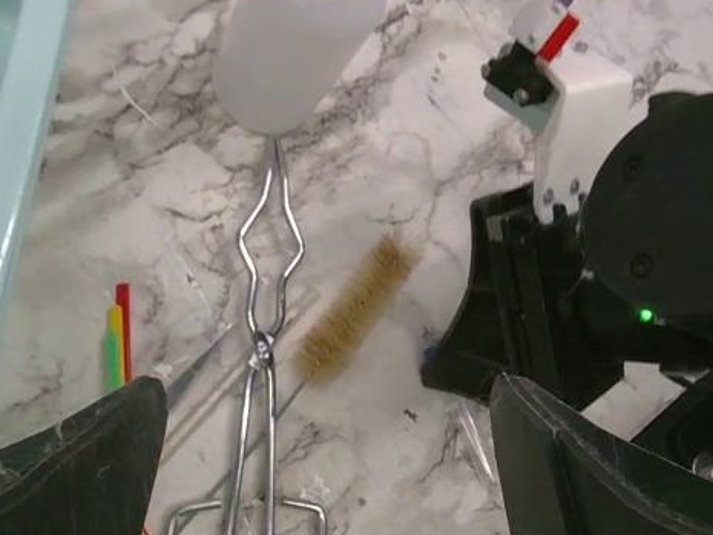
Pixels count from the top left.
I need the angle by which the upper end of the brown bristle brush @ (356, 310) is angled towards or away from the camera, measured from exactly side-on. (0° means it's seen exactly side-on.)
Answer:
away from the camera by 25 degrees
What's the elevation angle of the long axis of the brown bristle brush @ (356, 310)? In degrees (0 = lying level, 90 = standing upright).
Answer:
0 degrees
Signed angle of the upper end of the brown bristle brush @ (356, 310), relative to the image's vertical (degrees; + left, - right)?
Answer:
-34
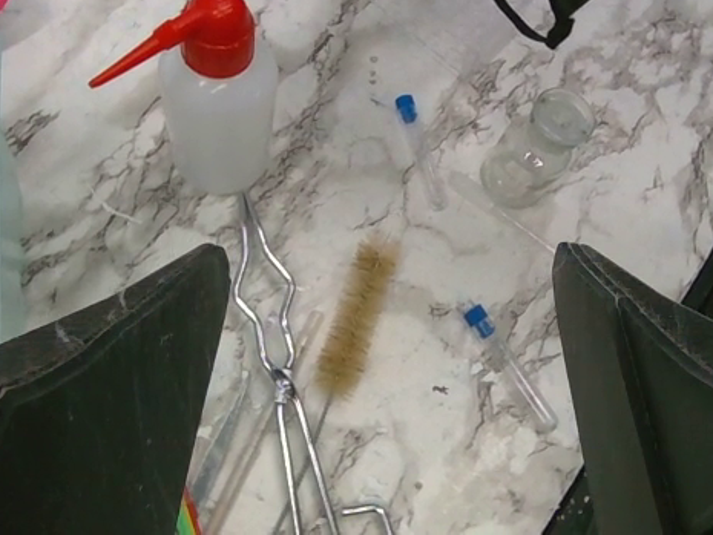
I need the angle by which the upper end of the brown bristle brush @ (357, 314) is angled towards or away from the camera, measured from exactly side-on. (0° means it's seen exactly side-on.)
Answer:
away from the camera by 12 degrees
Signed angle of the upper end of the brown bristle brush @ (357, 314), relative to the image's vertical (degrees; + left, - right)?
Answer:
-19
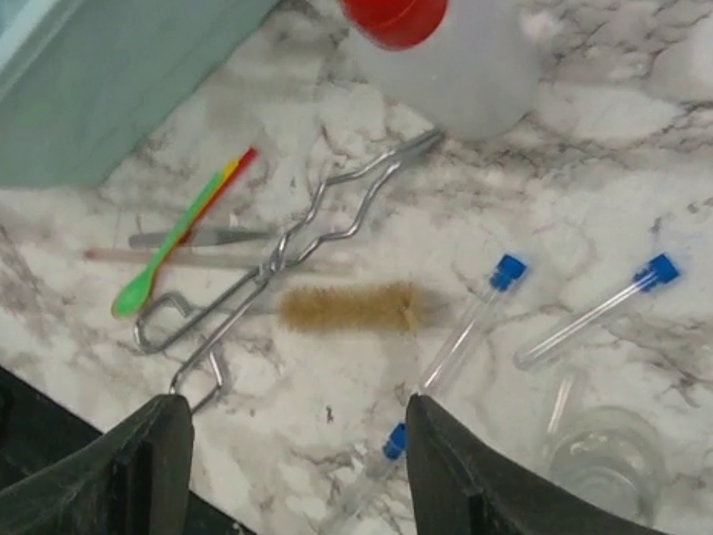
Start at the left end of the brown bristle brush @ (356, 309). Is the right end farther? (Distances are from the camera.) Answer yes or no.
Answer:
no
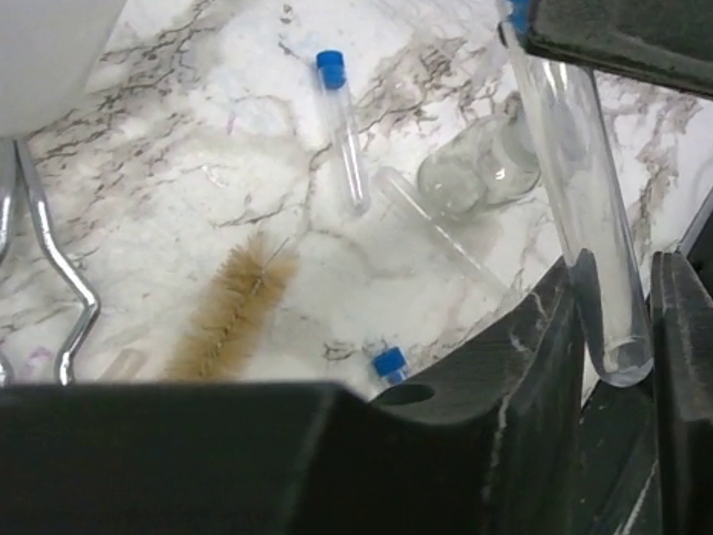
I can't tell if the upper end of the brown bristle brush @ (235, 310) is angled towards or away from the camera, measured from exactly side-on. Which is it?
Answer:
away from the camera
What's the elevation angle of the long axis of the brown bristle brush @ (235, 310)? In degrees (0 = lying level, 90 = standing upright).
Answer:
1 degree
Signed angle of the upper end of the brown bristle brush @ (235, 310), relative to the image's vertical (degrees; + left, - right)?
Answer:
-30
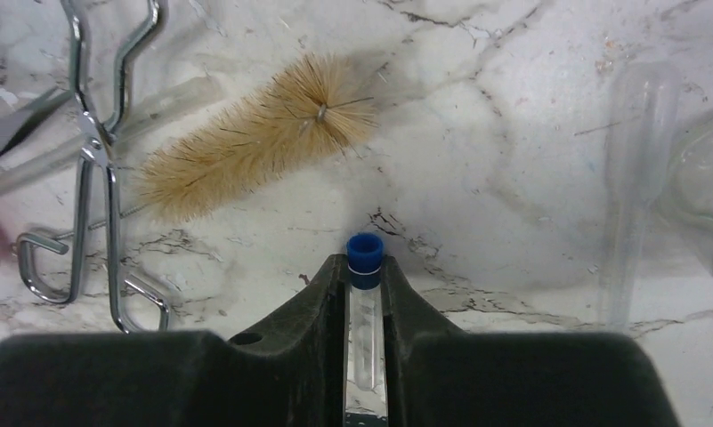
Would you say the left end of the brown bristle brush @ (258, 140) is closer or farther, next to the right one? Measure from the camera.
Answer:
farther
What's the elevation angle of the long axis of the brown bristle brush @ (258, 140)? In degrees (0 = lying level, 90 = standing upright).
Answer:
0 degrees
